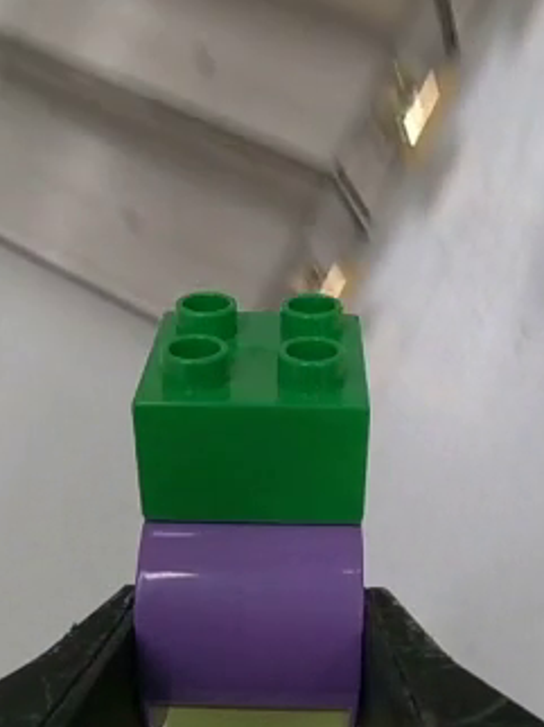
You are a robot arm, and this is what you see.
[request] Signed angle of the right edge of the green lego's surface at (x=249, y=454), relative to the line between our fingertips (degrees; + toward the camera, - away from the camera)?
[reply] 3
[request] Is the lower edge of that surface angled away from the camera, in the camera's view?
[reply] Yes
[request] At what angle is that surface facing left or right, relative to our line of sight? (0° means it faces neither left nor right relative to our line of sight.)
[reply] Left by 6 deg
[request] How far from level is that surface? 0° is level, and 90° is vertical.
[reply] 42 deg
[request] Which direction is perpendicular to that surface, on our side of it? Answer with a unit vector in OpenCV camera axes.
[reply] x=-0.06, y=0.50, z=-0.86
